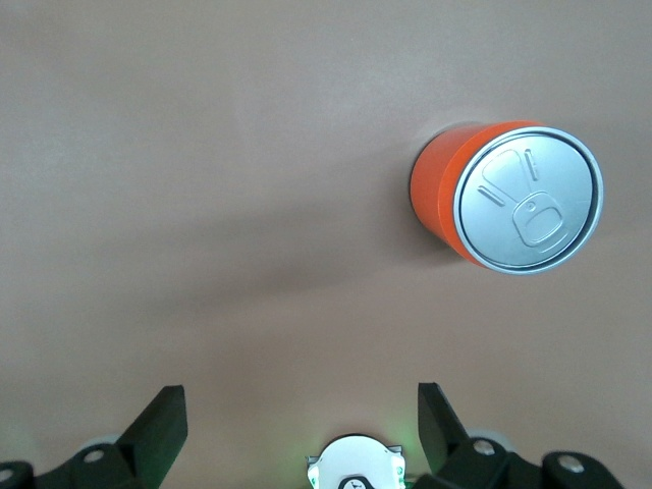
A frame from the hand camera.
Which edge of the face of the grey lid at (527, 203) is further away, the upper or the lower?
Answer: Lower
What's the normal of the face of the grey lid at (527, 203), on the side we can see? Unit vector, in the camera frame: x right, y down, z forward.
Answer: [0.00, 0.26, -0.97]
